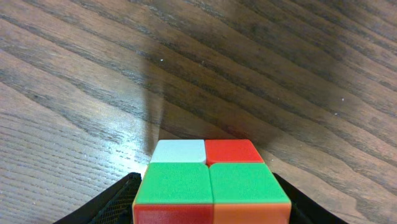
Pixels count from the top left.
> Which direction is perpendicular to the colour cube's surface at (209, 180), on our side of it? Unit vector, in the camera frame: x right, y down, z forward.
(0.02, -0.95, -0.32)
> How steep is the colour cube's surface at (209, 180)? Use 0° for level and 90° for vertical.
87 degrees
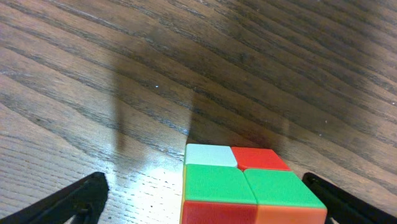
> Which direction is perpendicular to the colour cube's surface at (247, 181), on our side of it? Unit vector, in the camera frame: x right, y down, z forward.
(0.09, -0.97, -0.22)
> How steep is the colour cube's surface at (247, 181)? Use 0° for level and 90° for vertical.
89 degrees
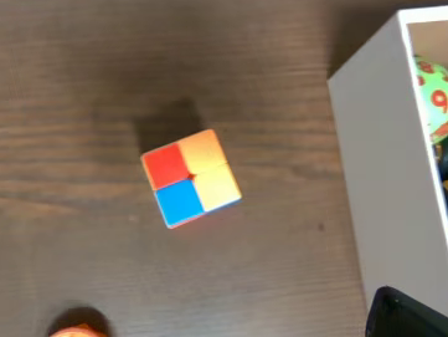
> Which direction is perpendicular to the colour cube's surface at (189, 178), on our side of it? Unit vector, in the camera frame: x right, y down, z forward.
(0.16, -0.16, -0.97)
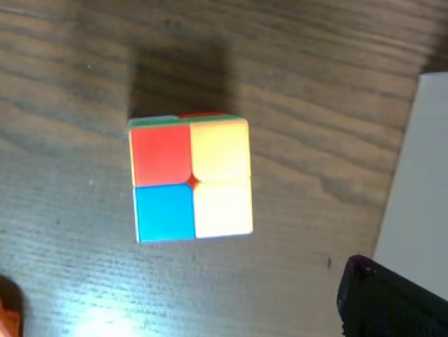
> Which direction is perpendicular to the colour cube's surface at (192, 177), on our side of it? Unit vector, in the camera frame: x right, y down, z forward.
(0.25, 0.19, -0.95)
